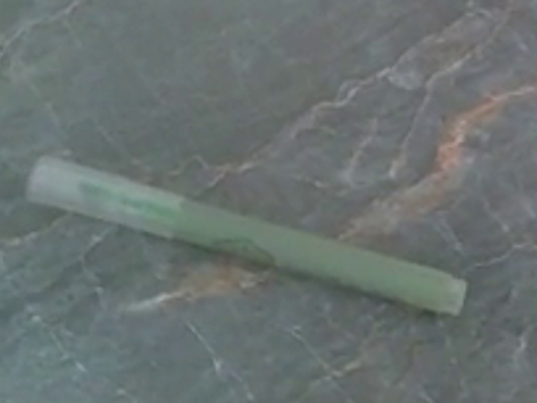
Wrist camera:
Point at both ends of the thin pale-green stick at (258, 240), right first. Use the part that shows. (465, 299) and (29, 175)
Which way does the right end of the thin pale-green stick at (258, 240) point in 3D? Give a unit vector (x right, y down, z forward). (0.95, 0.30, -0.10)
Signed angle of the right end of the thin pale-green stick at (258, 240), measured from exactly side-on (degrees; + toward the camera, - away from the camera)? 6
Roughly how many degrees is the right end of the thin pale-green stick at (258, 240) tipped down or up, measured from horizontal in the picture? 16 deg down.
